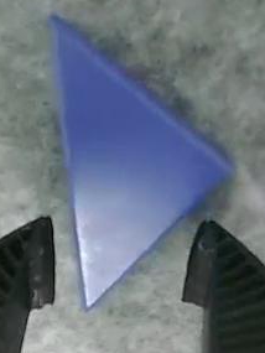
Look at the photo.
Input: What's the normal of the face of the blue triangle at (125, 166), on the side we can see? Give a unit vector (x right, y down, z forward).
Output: x=-0.03, y=0.38, z=-0.93
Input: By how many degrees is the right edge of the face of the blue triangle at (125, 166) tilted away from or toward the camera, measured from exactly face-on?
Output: 2 deg toward.
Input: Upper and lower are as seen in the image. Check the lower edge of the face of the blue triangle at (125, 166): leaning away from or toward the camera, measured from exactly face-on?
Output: Away.
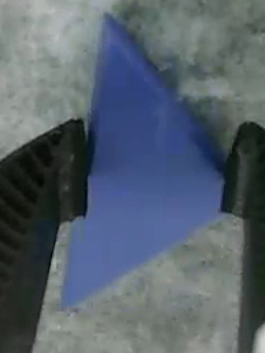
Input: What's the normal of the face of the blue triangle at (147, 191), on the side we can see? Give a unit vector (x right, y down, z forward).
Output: x=0.02, y=0.60, z=-0.80
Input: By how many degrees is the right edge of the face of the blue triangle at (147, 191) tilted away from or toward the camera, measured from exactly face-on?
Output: 3 deg away.
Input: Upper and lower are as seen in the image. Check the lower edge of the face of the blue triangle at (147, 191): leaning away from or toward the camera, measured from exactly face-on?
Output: Away.
